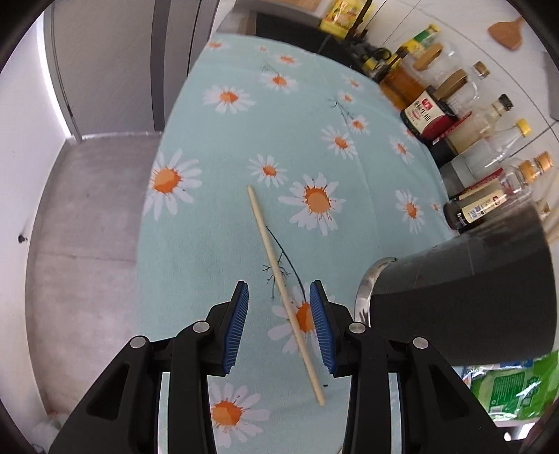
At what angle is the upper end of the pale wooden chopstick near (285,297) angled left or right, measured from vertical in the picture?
Left by 19°.
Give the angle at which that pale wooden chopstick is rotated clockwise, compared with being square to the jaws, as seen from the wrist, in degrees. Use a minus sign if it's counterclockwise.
-21
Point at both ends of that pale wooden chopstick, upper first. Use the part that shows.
(249,185) and (323,405)
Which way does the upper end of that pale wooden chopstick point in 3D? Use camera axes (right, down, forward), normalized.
(-0.31, -0.92, 0.25)
